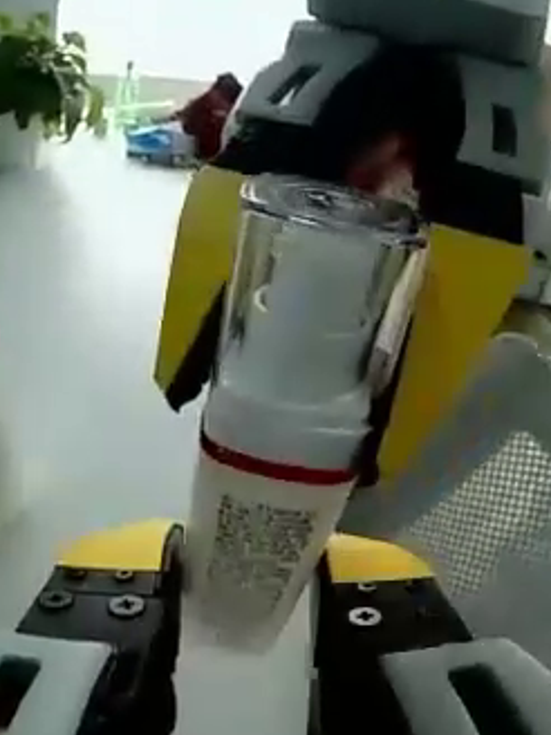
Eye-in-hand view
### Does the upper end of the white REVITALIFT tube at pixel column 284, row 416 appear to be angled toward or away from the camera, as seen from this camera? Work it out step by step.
Ends: upper column 333, row 185; lower column 226, row 642
Axis, lower to upper (right, down, forward): (0.19, -0.90, -0.39)
Result: Toward

